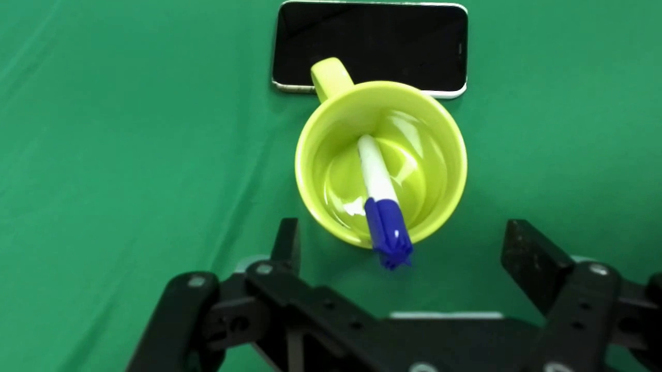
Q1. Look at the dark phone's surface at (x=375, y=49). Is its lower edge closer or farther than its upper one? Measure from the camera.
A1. closer

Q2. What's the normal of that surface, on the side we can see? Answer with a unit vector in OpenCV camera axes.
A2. (-0.07, -0.16, -0.98)

